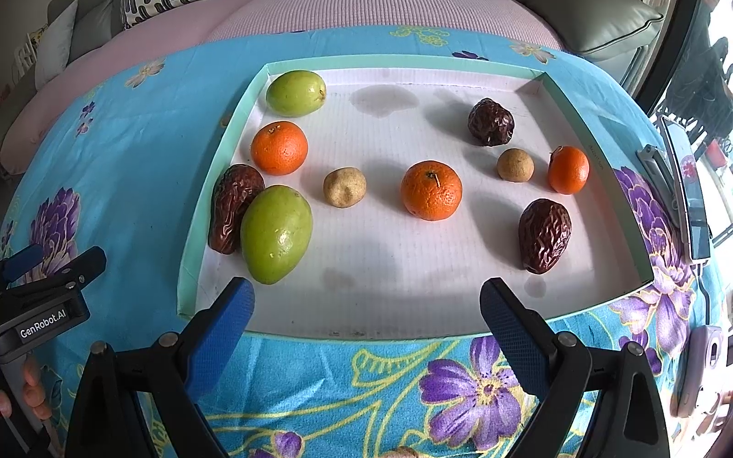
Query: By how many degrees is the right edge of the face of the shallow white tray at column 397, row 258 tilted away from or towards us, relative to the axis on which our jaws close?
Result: towards by 2°
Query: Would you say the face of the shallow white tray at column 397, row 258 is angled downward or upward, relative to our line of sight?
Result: up
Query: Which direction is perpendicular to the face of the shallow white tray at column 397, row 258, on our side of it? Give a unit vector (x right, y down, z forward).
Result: x=-0.02, y=-0.47, z=-0.88
